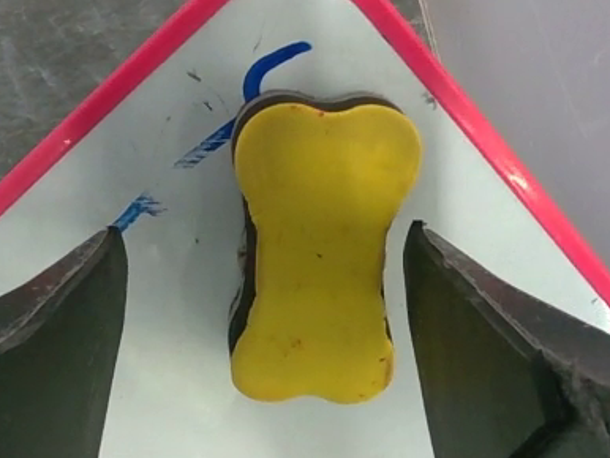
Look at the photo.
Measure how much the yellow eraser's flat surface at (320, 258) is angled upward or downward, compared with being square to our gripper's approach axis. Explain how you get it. Normal (right, down, forward): (0.07, 0.31, -0.95)
Fingers: (-0.03, -0.83, 0.56)
Result: up by 38°
